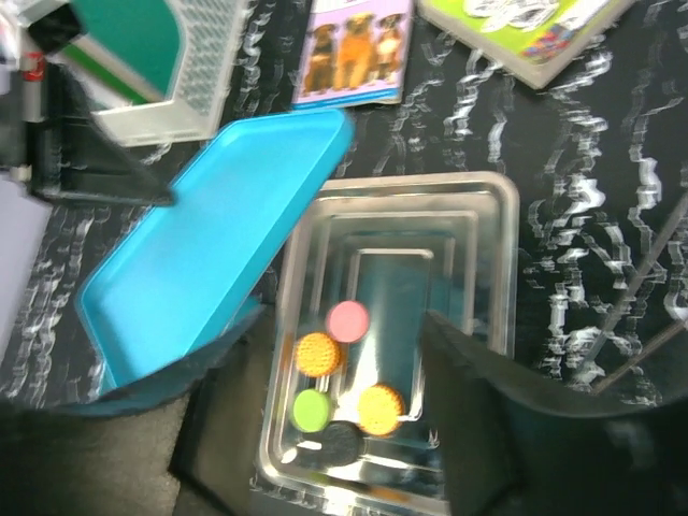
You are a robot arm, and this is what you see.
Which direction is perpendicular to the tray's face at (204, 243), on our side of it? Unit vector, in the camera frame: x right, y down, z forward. [-0.57, -0.56, -0.60]
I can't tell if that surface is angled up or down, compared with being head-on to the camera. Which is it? Up.
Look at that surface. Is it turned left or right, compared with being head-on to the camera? Left.
